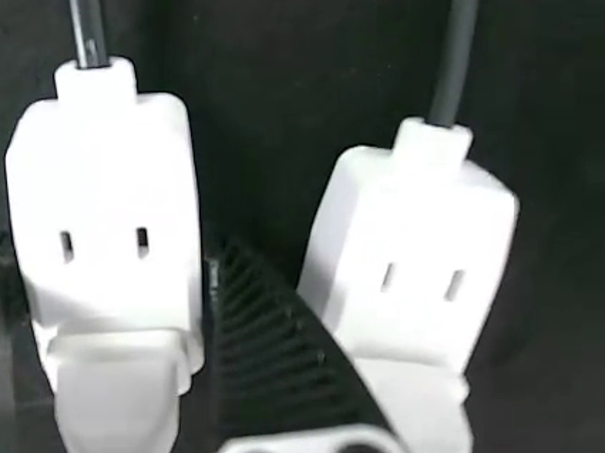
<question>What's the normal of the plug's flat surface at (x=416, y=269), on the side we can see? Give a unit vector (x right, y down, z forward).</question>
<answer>x=0.20, y=0.27, z=-0.94</answer>
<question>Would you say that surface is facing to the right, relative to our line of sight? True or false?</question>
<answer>True</answer>
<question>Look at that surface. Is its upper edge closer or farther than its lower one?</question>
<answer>Closer</answer>
